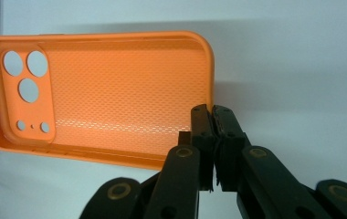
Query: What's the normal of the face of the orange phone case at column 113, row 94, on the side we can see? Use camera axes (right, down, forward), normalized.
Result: (-0.32, 0.16, -0.94)
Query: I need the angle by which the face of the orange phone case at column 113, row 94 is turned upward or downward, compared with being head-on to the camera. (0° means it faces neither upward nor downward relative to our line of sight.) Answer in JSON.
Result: {"direction": "down", "degrees": 6}
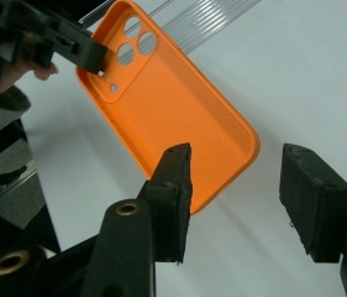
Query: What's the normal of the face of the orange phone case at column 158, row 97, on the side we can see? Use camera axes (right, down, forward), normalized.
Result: (-0.52, 0.06, -0.85)
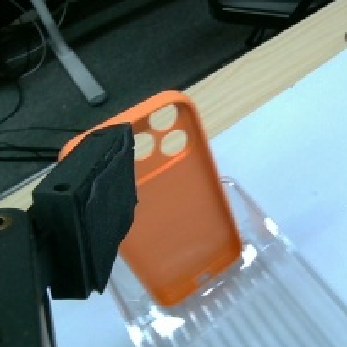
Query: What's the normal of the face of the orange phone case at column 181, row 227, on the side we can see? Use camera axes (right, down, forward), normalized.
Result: (0.40, 0.46, -0.79)
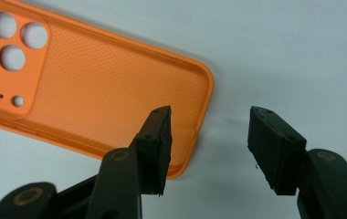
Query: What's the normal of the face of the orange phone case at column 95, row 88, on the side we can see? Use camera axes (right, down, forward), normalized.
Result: (-0.11, 0.07, -0.99)
